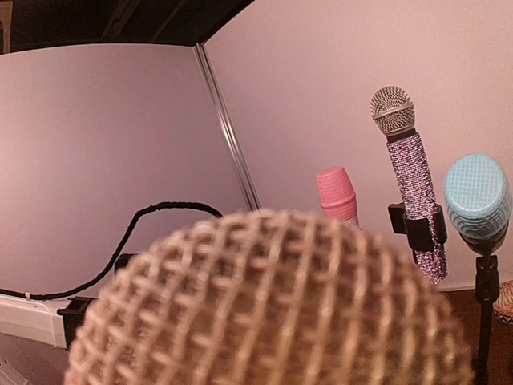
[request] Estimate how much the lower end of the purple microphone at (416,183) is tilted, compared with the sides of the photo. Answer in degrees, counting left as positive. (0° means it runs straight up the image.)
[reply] -16
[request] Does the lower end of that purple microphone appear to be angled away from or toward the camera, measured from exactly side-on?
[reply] Away
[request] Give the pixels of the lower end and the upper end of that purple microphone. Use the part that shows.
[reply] (438,283) and (381,88)
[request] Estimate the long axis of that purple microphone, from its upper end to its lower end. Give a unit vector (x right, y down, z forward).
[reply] [0.38, 0.92, 0.08]
